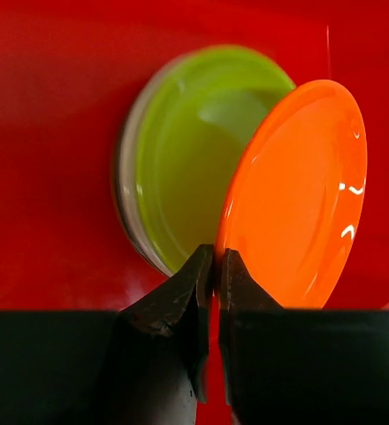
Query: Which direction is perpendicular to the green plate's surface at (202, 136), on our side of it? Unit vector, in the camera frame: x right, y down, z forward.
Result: [0.57, 0.07, -0.82]
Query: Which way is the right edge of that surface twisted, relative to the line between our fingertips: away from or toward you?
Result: away
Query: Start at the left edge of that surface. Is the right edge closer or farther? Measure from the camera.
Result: farther
